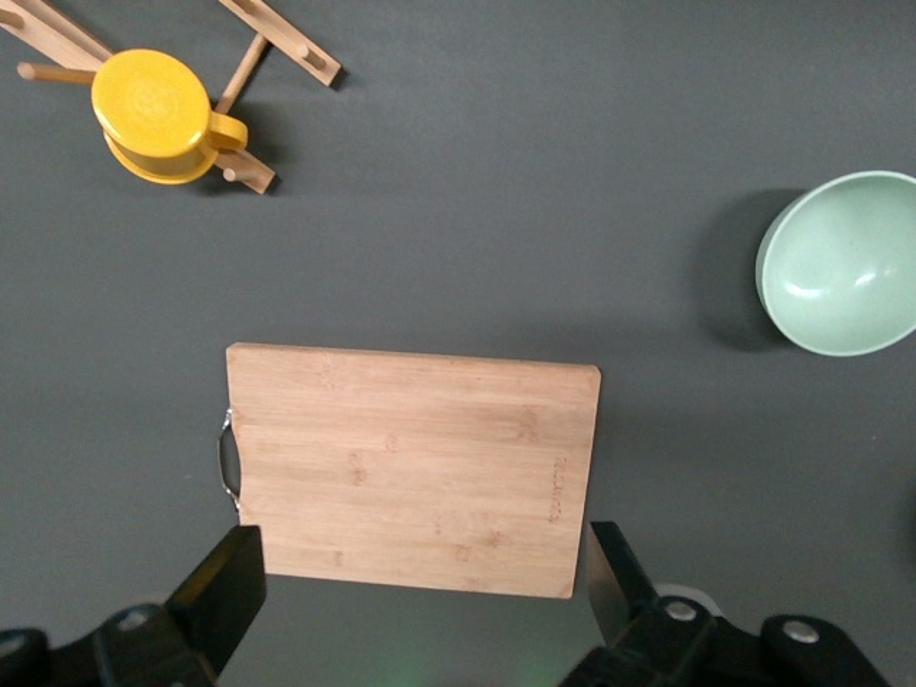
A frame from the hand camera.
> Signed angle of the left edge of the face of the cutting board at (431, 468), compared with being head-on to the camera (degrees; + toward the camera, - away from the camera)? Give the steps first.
Normal (right, down, forward): [-0.07, 0.28, -0.96]
Result: -8
